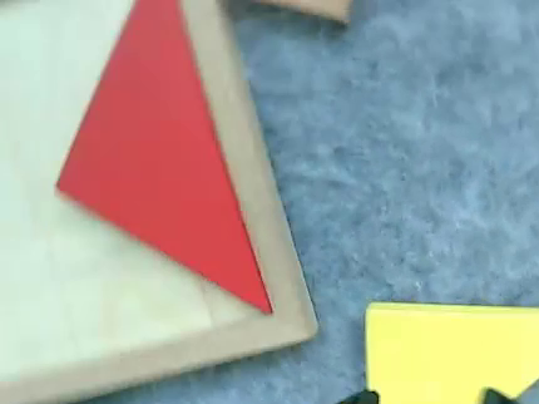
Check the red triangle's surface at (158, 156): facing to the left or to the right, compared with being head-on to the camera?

left

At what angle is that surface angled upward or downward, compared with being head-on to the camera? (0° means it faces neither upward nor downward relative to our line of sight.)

down by 1°

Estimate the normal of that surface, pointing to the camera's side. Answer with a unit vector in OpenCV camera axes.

x=-0.32, y=0.07, z=-0.95

